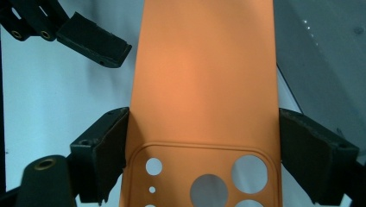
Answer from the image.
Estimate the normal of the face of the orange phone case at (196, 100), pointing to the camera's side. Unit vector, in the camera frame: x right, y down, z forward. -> [-0.04, -0.23, -0.97]
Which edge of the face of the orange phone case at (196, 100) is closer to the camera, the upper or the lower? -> The lower edge
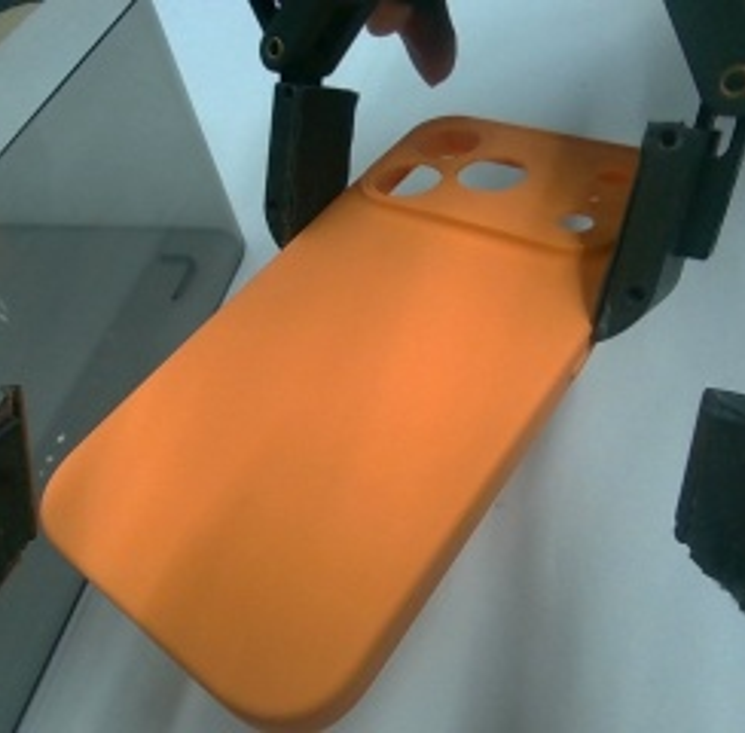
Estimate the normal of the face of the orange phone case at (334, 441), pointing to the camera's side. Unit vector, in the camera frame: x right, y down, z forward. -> [-0.13, -0.62, -0.77]
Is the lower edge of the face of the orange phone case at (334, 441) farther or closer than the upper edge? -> Closer
